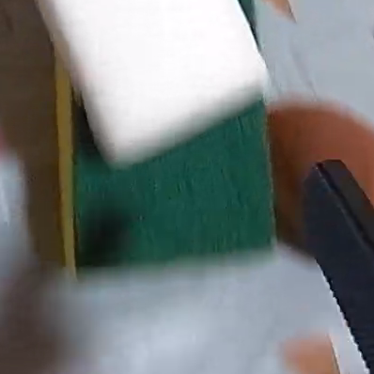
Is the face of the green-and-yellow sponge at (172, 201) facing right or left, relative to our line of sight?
Right.
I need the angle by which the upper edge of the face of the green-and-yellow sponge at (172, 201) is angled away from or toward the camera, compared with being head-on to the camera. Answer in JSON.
{"direction": "toward", "degrees": 4}
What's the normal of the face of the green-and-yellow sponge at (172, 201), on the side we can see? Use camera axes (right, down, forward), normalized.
[0.35, 0.04, -0.94]
